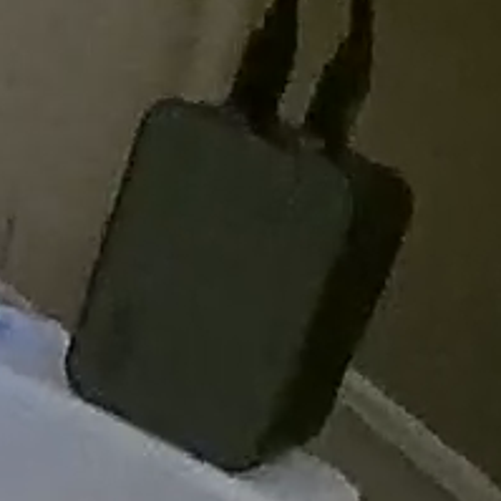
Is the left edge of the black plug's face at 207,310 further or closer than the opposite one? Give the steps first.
Normal (right, down, forward): (-0.32, 0.09, -0.94)
Result: Further.
